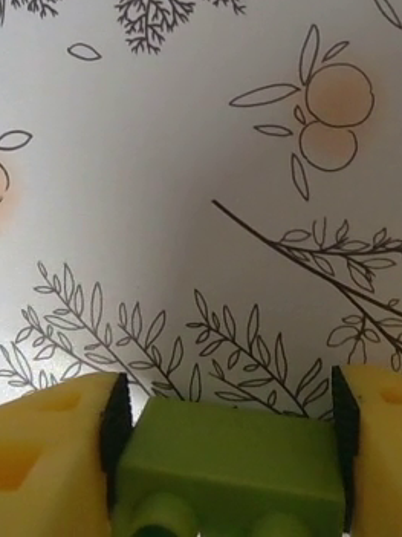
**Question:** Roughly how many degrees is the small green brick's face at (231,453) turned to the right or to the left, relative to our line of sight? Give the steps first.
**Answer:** Normal (right, down, forward): (0.06, -0.93, -0.36)
Result: right by 7°

